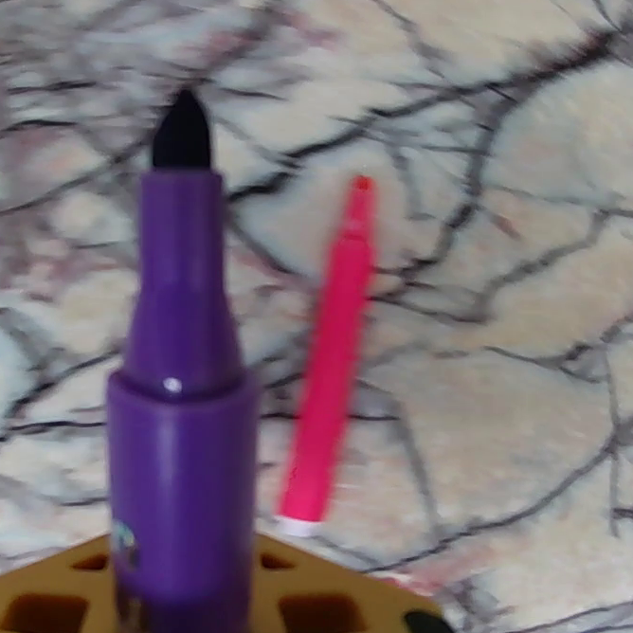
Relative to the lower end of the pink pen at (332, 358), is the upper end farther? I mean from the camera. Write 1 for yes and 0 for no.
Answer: 1
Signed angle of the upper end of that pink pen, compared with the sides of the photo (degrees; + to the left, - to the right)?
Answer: -10
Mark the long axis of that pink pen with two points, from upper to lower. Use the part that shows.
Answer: (360, 175) and (294, 536)
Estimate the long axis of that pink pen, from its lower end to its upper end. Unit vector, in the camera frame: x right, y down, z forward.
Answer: x=0.16, y=-0.96, z=0.21
